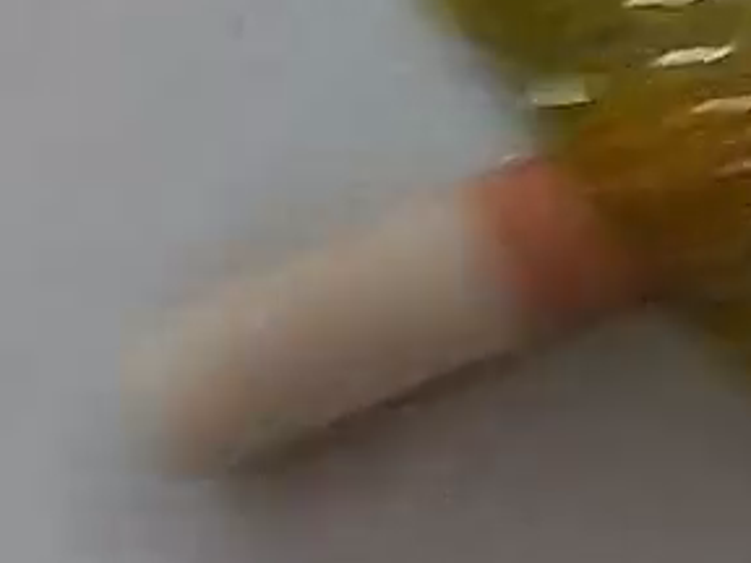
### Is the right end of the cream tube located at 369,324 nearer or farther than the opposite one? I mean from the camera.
nearer

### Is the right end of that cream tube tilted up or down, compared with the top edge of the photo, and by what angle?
up by 25°

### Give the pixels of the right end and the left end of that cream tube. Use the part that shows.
605,214 and 138,436

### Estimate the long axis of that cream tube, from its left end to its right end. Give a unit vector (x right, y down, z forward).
[0.85, -0.39, -0.37]

